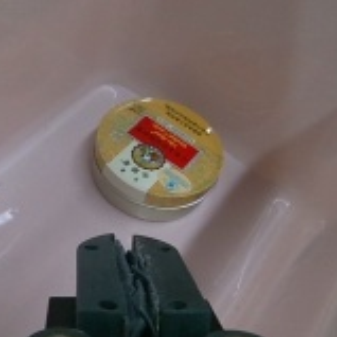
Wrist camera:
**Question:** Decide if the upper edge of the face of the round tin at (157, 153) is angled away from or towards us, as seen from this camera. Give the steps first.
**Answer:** Normal (right, down, forward): (0.24, -0.59, -0.77)
Result: Away from us

